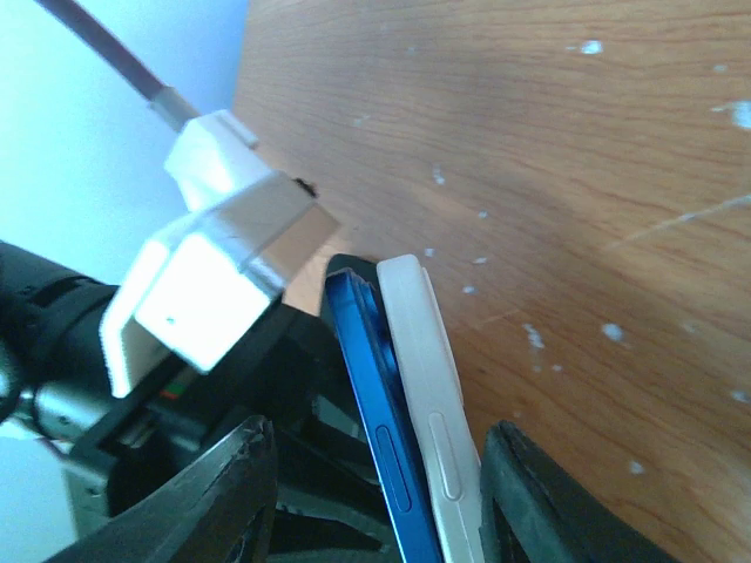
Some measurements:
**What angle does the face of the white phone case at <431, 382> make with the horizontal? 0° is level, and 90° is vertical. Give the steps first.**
Normal (right, down, forward): x=-0.06, y=-0.40, z=-0.92
Up: x=-0.87, y=-0.05, z=-0.49
Result: 59°.

